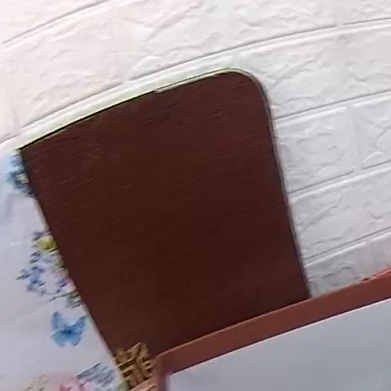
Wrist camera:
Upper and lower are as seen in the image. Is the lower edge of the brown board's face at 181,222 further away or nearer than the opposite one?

Further away

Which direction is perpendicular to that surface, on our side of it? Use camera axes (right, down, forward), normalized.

x=0.16, y=0.20, z=-0.97

